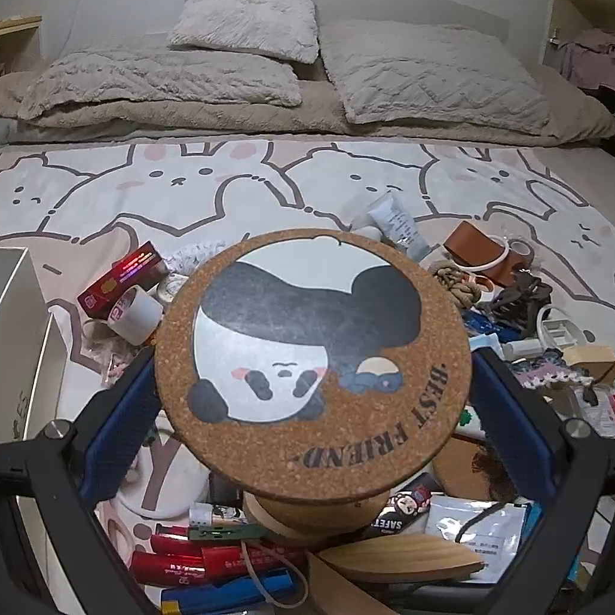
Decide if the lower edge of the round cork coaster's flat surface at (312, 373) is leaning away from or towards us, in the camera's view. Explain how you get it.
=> Normal (right, down, forward): [0.01, -0.61, -0.79]
Result: Towards.
